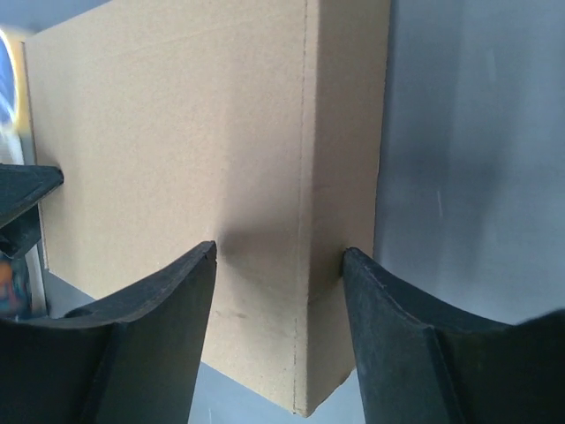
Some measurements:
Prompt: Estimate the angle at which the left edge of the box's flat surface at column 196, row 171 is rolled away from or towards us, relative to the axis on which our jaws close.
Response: Away by 37 degrees

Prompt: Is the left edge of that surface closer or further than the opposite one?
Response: Further

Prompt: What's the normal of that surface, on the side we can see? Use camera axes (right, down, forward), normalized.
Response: x=-0.60, y=0.13, z=-0.79

